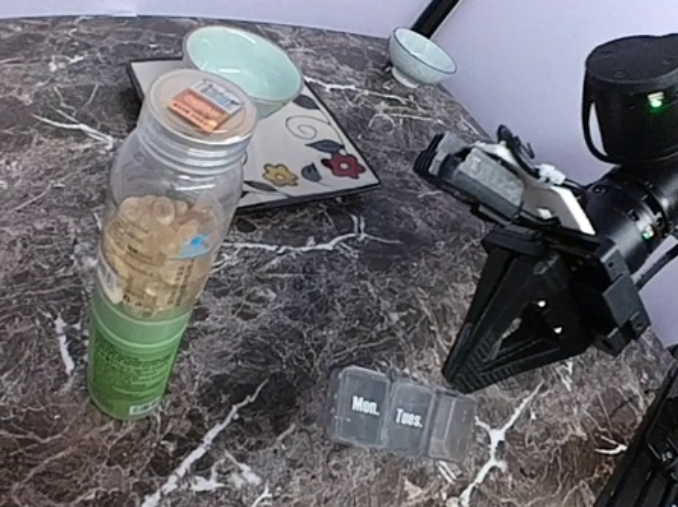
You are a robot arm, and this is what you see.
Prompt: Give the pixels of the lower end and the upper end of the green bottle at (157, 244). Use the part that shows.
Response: (116, 418) and (220, 78)

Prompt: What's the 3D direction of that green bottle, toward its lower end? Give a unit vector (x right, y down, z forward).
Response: x=-0.45, y=0.66, z=0.61

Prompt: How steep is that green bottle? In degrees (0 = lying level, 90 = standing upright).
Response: 86°

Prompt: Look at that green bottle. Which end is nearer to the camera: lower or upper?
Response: upper

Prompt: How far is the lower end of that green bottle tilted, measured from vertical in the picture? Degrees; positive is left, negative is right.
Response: 17

